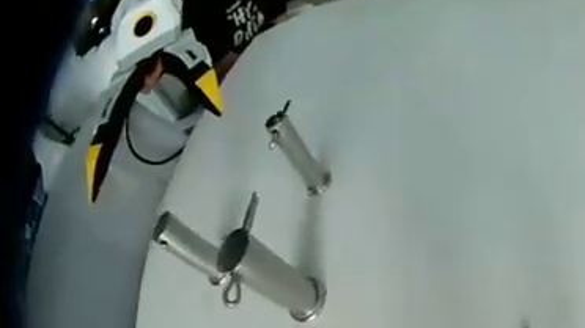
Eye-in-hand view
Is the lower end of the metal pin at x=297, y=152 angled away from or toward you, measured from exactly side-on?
Away
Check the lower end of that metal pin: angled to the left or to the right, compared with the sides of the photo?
Right
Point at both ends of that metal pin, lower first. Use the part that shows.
x=325, y=189 and x=271, y=115
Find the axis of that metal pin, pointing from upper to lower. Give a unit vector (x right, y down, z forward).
(0.52, 0.61, 0.60)
